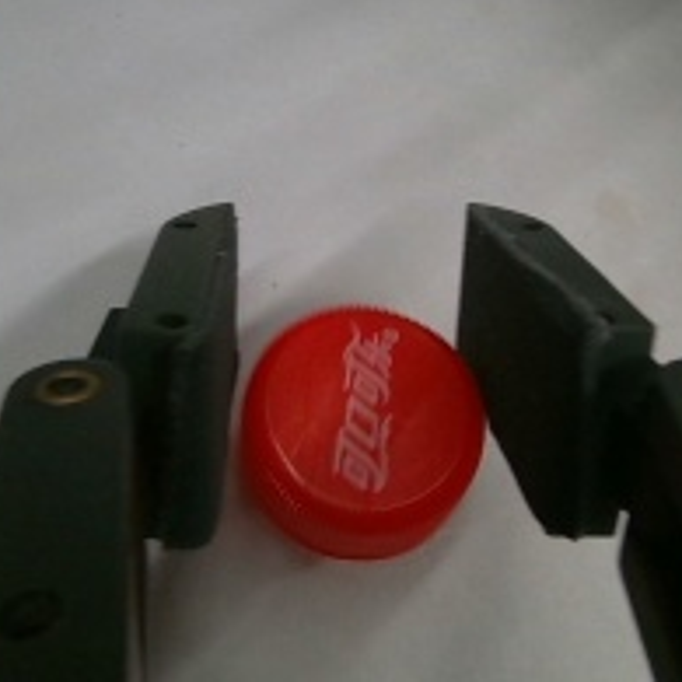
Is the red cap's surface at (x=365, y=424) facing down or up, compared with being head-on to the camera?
up

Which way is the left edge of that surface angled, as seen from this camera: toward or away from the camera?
toward

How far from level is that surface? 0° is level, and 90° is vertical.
8 deg

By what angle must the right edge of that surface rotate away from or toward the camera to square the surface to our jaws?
turn it 12 deg toward the camera

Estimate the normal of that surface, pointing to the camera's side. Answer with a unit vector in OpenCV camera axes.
(0.25, -0.38, -0.89)

